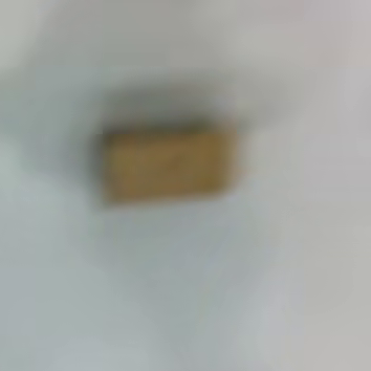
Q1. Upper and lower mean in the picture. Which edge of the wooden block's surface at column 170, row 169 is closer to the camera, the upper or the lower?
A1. Upper

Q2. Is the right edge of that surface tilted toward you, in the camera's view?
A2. Nope

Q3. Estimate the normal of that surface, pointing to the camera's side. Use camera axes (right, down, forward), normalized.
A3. x=0.27, y=0.32, z=-0.91

